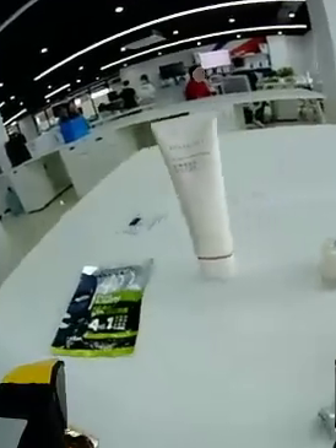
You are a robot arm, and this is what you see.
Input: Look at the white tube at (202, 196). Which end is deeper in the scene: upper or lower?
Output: The lower end
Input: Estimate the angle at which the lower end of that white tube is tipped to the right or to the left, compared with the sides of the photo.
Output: 13 deg to the right
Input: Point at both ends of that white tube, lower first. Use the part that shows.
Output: (220, 278) and (182, 115)
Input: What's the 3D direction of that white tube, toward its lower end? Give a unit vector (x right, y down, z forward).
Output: x=0.27, y=0.86, z=0.43
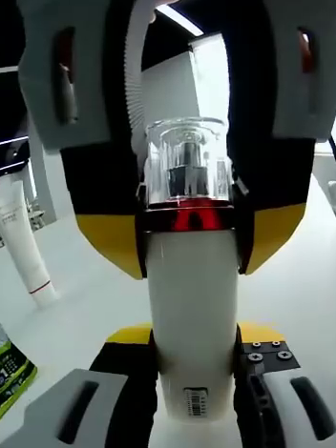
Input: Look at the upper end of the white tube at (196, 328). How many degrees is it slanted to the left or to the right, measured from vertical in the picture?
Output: 1 deg to the left
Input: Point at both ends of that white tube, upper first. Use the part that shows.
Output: (194, 231) and (197, 421)
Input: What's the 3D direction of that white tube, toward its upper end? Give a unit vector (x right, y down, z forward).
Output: x=-0.03, y=-1.00, z=0.00
